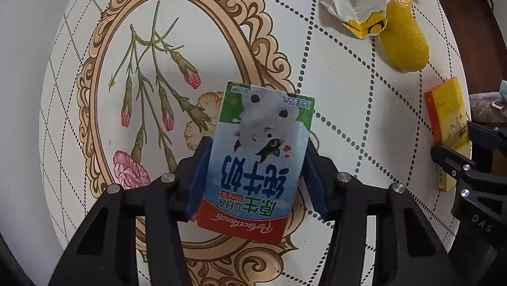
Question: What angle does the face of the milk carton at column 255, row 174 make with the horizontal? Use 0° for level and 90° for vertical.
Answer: 6 degrees

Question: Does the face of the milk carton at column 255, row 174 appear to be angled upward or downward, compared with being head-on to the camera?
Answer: Downward

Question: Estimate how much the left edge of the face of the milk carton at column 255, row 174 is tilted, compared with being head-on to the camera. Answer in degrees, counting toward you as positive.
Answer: 4

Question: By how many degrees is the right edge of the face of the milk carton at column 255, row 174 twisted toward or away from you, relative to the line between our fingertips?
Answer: 3 degrees away from me

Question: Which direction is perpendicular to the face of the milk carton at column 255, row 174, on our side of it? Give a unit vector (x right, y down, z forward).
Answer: [0.06, 0.08, -0.99]

